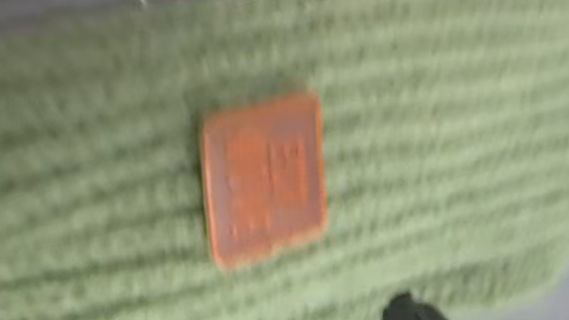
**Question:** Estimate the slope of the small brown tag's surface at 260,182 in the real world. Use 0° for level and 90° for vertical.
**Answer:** 2 degrees

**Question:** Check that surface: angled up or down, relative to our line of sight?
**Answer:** Down

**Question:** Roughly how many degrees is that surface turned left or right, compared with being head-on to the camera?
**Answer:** Right by 37 degrees

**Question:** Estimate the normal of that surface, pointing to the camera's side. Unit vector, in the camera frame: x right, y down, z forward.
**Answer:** [0.58, 0.39, -0.72]

